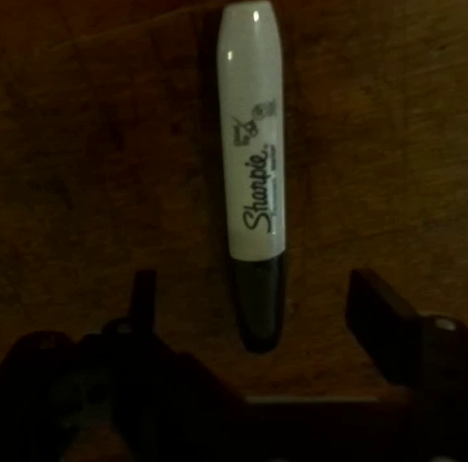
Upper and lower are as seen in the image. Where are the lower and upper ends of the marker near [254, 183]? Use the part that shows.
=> [262, 352] and [246, 1]
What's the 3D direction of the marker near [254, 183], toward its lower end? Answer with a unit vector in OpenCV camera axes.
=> [0.06, 0.88, 0.47]
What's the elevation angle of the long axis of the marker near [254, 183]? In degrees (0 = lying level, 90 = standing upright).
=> 4 degrees
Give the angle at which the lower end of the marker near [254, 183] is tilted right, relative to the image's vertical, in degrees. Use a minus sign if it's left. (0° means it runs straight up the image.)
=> 3
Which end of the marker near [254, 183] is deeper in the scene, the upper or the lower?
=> the lower end
